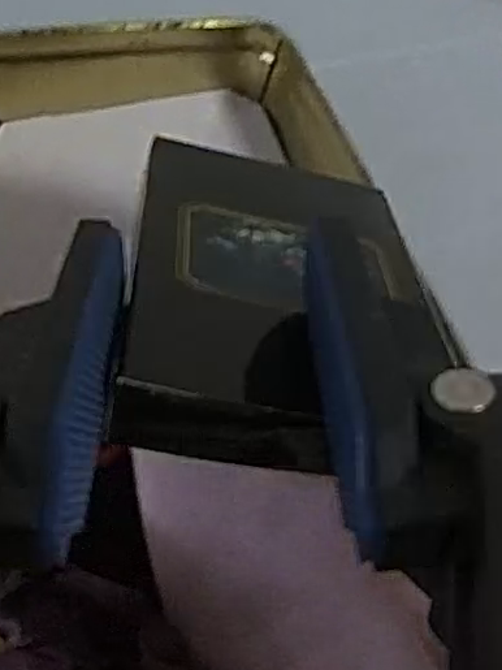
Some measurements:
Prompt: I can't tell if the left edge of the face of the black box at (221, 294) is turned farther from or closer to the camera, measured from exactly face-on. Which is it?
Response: closer

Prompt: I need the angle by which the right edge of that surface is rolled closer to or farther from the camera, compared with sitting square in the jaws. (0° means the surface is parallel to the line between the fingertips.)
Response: 13° farther

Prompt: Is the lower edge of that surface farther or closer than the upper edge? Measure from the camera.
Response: closer

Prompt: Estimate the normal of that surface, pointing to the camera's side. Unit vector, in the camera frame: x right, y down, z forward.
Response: (0.26, -0.61, -0.75)

